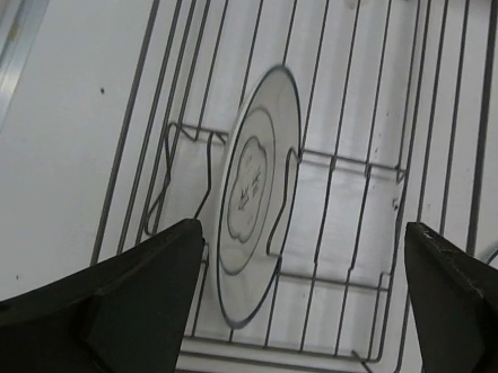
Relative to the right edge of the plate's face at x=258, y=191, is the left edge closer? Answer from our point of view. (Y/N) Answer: Y
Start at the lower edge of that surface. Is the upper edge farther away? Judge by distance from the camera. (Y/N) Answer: N
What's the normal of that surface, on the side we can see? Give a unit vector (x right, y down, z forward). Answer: (0.88, 0.19, -0.44)
